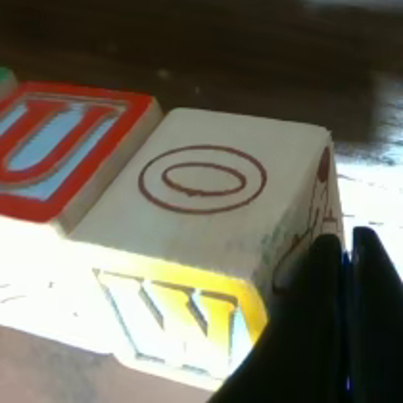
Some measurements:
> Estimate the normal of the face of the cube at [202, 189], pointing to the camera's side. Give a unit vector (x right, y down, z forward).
[-0.20, -0.68, -0.70]
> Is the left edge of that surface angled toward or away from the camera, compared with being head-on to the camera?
away from the camera
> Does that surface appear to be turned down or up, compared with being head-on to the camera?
up
